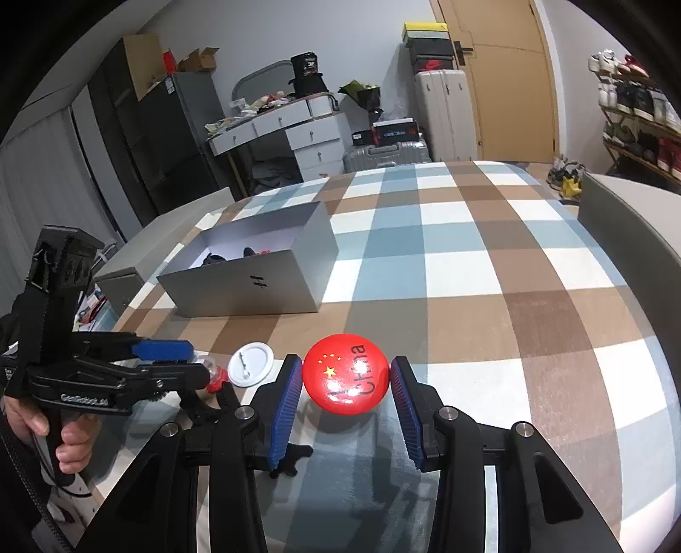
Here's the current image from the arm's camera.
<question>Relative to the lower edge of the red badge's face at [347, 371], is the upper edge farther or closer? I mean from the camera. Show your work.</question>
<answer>Normal (right, down, forward): [0.07, -0.69, -0.72]
Result: farther</answer>
